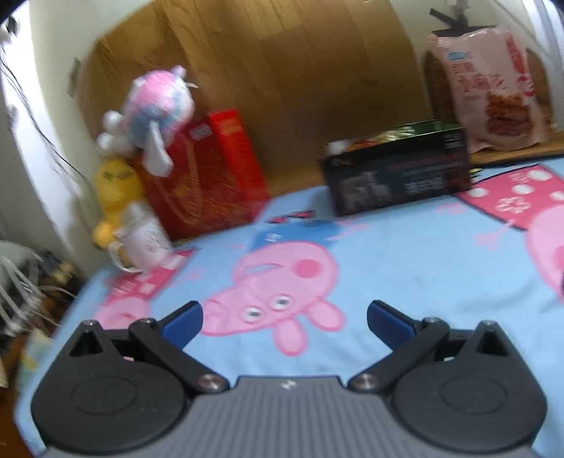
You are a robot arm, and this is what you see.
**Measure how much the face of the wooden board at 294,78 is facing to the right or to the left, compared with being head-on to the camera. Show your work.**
Normal (right, down, forward): (-0.16, 0.50, -0.85)
Result: 7 degrees to the left

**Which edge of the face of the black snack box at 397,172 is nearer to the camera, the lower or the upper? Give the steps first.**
Normal (right, down, forward): (-0.19, 0.44, -0.88)
Result: the upper edge

